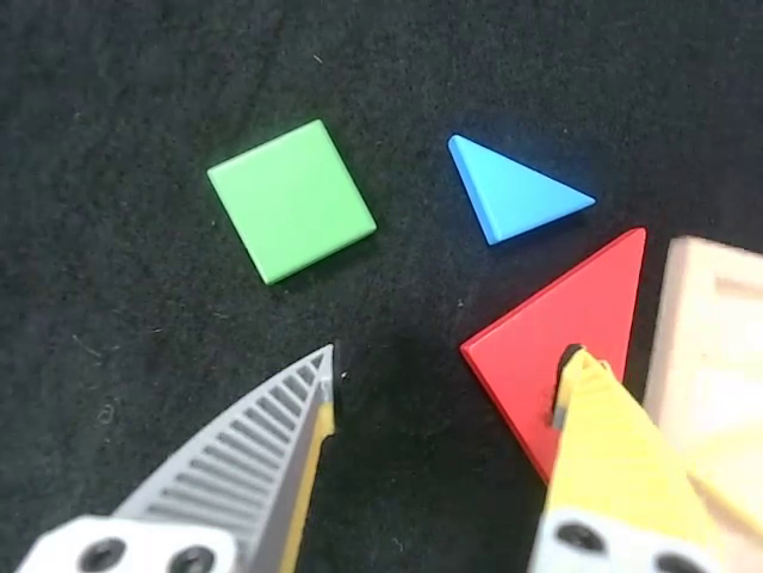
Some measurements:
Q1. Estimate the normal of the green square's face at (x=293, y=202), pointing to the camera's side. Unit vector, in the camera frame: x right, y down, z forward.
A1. x=0.16, y=-0.08, z=-0.98

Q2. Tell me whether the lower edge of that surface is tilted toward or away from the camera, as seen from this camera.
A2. toward

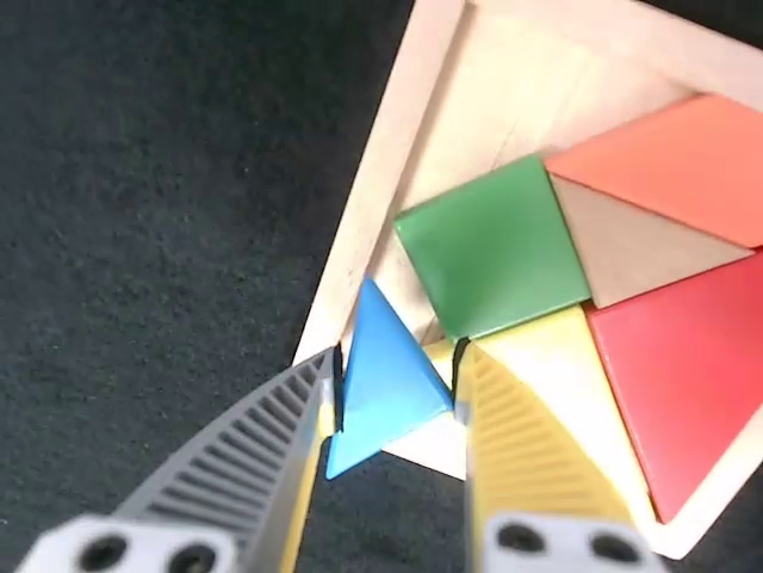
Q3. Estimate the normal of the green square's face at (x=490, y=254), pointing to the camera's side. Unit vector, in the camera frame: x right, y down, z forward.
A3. x=-0.09, y=0.36, z=-0.93

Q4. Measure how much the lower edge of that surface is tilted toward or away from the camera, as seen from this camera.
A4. 18° away

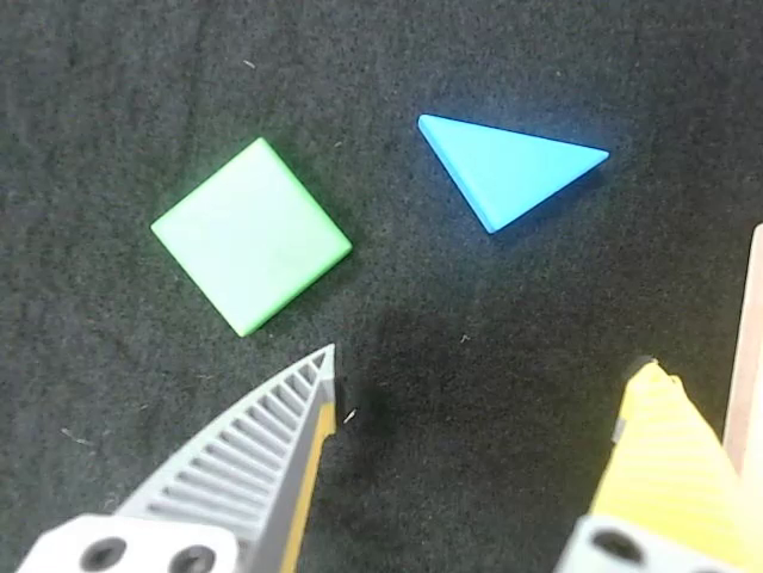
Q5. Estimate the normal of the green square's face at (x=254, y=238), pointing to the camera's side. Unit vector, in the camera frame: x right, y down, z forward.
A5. x=0.04, y=-0.01, z=-1.00

